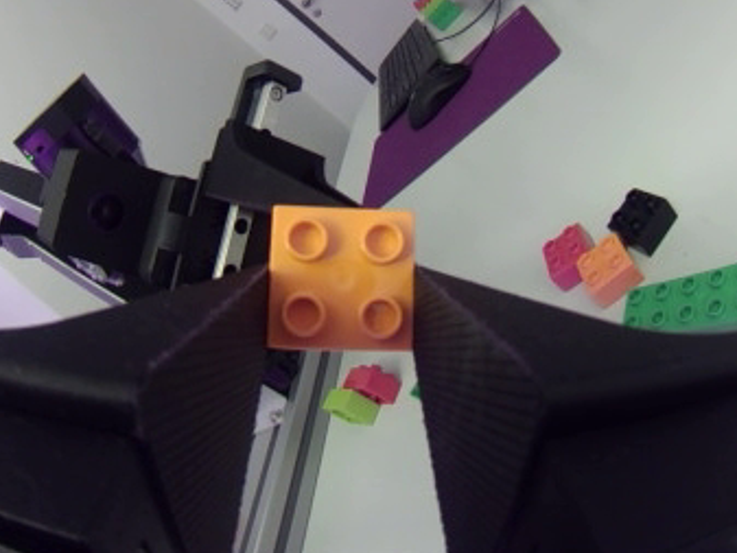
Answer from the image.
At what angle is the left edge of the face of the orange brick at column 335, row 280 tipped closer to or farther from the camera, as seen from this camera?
Farther by 4°

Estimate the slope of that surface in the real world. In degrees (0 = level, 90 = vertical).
69°

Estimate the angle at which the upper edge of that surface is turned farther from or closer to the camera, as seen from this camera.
Closer by 6°

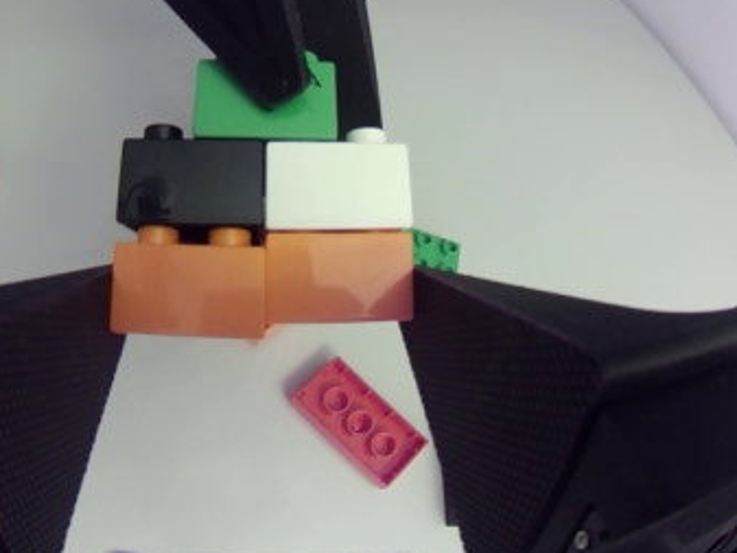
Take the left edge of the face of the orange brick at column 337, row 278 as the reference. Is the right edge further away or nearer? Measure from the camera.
Further away

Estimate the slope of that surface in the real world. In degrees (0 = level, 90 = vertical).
26°

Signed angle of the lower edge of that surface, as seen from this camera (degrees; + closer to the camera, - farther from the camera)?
0

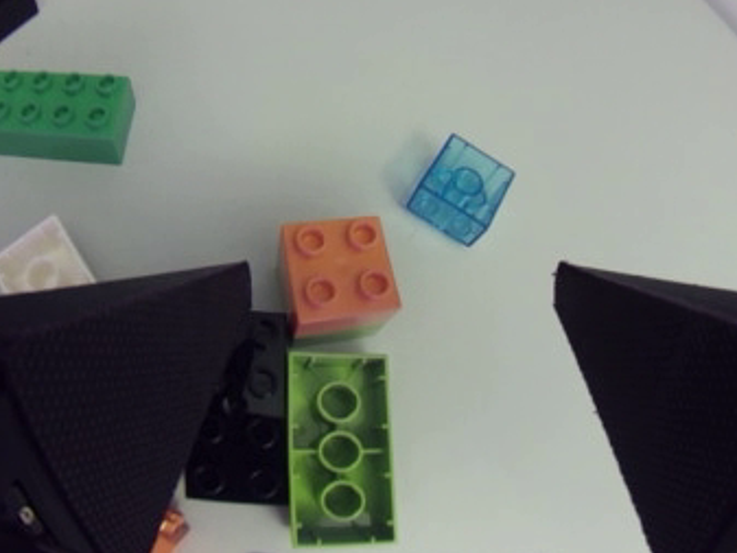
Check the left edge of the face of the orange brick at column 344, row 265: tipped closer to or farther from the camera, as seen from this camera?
Closer

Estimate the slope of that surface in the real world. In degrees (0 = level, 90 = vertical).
2°

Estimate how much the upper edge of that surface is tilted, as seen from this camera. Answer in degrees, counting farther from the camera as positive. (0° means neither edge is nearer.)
21

